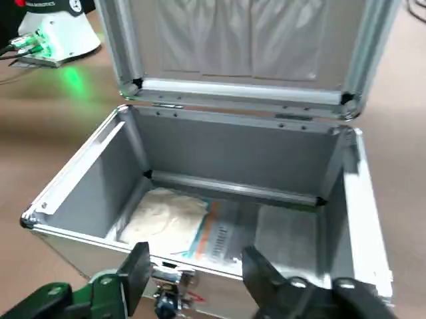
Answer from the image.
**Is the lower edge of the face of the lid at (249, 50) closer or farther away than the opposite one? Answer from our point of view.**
farther away

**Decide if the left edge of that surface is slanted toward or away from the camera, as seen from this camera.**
away

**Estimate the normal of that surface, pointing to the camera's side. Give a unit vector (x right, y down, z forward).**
x=-0.27, y=0.65, z=-0.71

